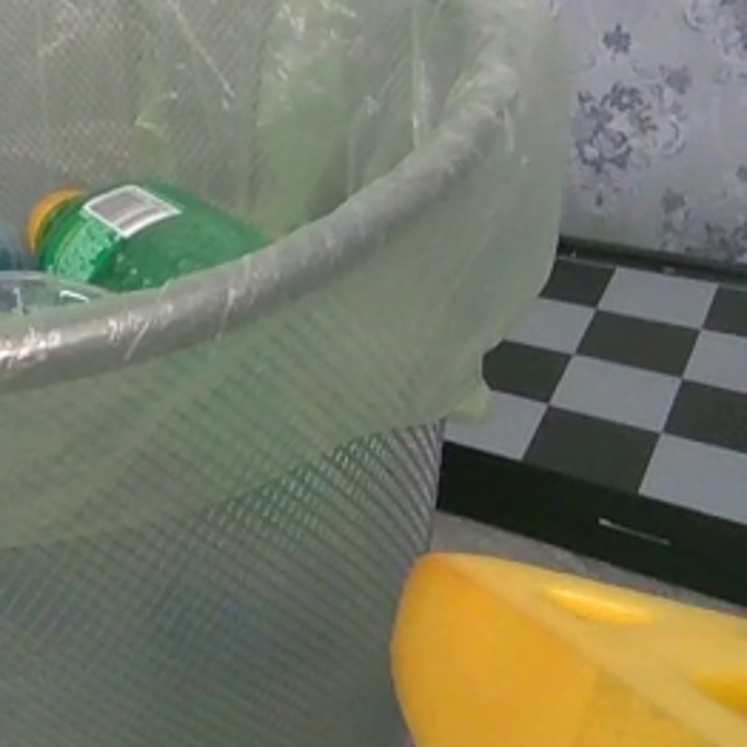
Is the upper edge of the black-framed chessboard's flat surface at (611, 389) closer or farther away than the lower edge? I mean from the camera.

Farther away.

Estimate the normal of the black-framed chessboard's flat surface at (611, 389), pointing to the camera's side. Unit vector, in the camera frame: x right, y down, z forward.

x=0.02, y=-0.79, z=-0.61

